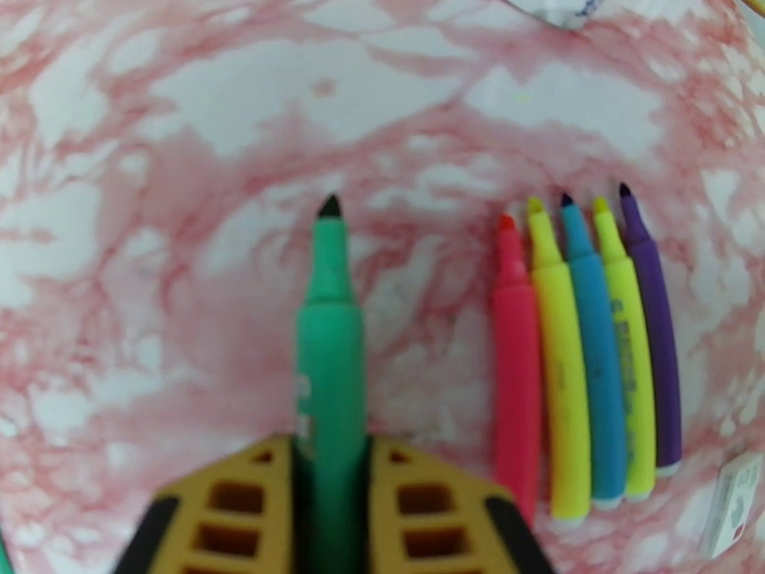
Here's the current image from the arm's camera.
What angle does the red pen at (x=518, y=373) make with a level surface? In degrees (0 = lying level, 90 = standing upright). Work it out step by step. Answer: Ends: upper (x=506, y=214); lower (x=512, y=528)
Axis, lower to upper (right, down, forward): x=-0.04, y=-0.99, z=0.17
Up: x=0.04, y=-0.14, z=-0.99
Result: 2°
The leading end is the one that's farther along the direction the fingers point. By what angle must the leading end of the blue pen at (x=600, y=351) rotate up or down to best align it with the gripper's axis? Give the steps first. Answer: Ends: upper (x=565, y=194); lower (x=610, y=509)
Axis, lower to upper (right, down, forward): x=-0.15, y=-0.97, z=0.18
Fingers: x=-0.09, y=-0.53, z=0.84
Result: turn it down by 46°
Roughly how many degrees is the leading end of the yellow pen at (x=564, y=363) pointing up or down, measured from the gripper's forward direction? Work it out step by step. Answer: Ends: upper (x=533, y=197); lower (x=569, y=526)
Axis, lower to upper (right, down, forward): x=-0.13, y=-0.98, z=0.17
Fingers: x=-0.09, y=-0.53, z=0.84
Result: up by 48°
